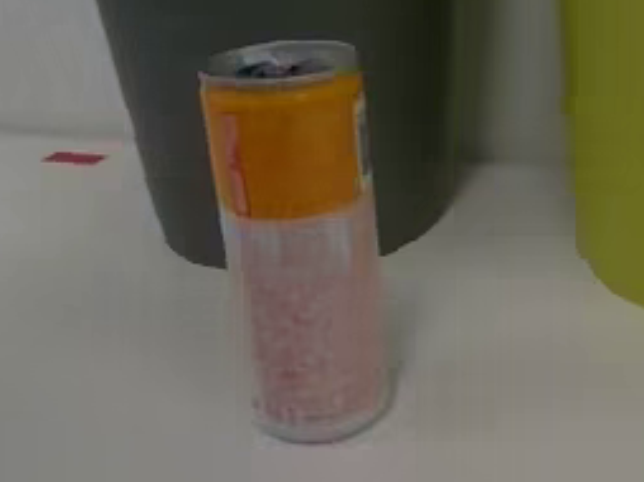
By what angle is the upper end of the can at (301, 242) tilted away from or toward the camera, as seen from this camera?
toward by 24 deg

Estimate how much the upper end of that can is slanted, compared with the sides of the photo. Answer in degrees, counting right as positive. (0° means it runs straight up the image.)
-8

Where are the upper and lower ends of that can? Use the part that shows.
(272, 43) and (330, 440)

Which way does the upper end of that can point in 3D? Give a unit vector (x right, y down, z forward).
[-0.12, -0.91, -0.40]

